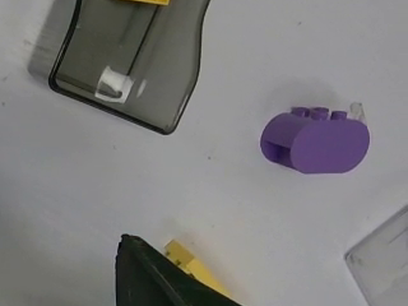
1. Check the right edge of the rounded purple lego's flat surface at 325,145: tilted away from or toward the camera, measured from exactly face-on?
away
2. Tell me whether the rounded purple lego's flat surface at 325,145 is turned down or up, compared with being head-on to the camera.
down
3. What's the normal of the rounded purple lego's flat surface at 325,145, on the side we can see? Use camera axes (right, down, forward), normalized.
(0.52, 0.24, -0.82)
